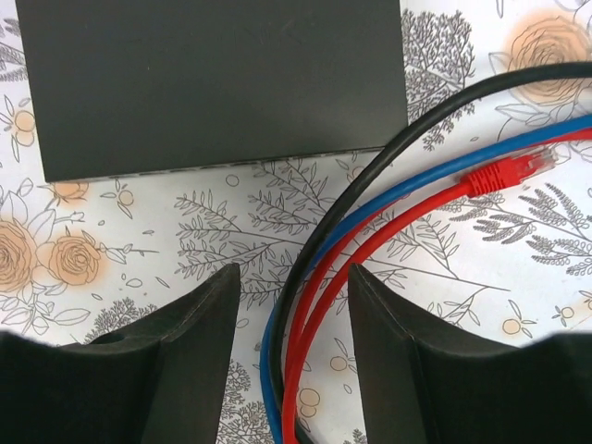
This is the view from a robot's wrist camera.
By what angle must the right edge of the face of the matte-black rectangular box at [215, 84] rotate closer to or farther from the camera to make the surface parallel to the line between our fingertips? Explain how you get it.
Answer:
Normal (right, down, forward): [-0.05, 0.10, -0.99]
Line between the fingertips: [1.00, 0.00, -0.01]
Result: Turn it 3 degrees farther from the camera
